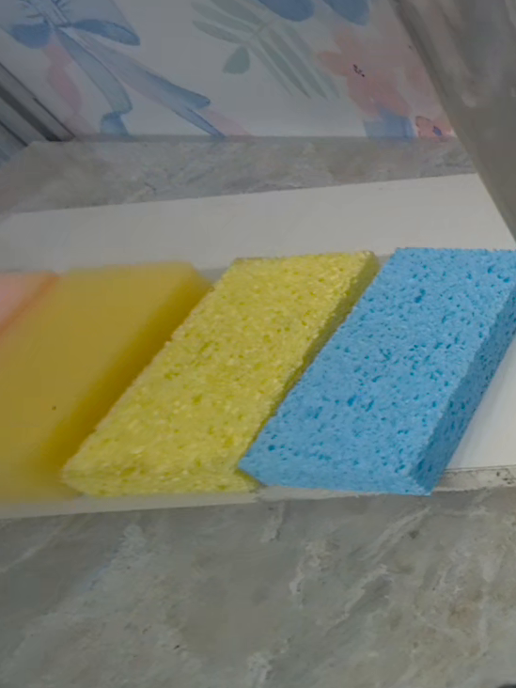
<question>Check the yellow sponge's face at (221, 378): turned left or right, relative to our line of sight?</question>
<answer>left</answer>
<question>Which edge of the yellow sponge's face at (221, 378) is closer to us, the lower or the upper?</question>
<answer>lower</answer>
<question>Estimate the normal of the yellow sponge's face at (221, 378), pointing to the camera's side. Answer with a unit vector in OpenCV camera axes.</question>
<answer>[-0.57, -0.63, -0.52]</answer>
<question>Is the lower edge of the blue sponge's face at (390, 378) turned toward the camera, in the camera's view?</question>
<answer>yes</answer>
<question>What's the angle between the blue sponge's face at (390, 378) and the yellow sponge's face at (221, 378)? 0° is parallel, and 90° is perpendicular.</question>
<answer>1°</answer>
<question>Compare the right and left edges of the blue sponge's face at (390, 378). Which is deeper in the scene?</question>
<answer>left</answer>
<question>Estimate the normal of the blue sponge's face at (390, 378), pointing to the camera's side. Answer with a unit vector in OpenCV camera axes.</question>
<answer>[-0.58, -0.64, -0.51]</answer>
